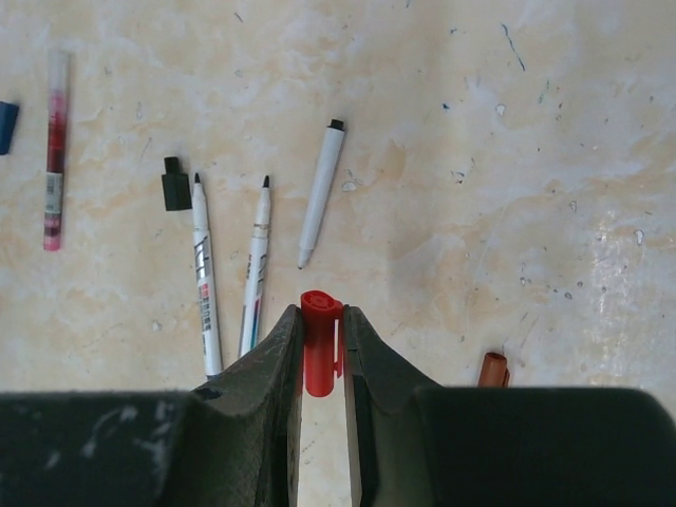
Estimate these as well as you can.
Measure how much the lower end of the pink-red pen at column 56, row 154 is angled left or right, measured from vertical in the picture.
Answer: Left by 2 degrees.
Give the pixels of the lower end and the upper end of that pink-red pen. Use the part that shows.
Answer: column 51, row 250 and column 60, row 50
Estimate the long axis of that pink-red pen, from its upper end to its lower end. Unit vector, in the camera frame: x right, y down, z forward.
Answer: (-0.17, 0.97, 0.17)
